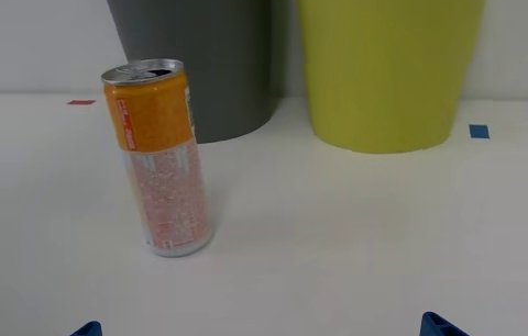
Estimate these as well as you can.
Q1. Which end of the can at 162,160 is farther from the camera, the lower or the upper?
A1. the lower end

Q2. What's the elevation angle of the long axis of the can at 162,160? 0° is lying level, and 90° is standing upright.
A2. 89°

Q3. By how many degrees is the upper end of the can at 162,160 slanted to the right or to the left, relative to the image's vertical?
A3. 13° to the left

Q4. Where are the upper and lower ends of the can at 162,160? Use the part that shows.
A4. 138,60 and 185,255

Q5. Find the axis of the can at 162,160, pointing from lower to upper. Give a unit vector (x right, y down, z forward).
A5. (-0.09, -0.88, -0.46)

